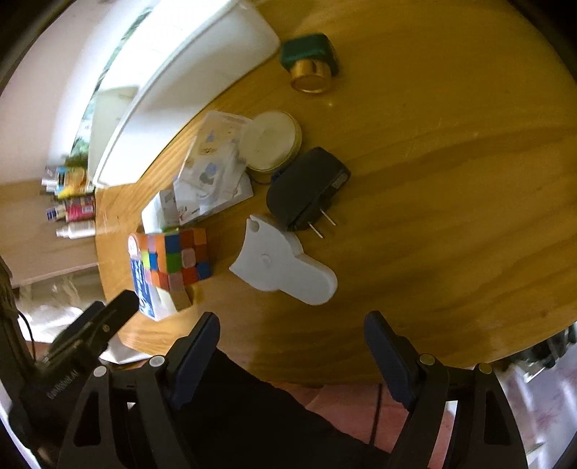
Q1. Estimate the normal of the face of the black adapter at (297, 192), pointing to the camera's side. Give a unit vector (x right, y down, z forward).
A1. x=-0.48, y=-0.03, z=-0.88

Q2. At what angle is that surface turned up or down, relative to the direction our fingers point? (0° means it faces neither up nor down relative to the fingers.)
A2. 11 deg up.

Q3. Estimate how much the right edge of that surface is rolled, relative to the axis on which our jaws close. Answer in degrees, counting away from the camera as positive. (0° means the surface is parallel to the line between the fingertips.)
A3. -28

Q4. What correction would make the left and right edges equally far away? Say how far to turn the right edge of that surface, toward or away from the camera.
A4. Turn it 27 deg away from the camera.

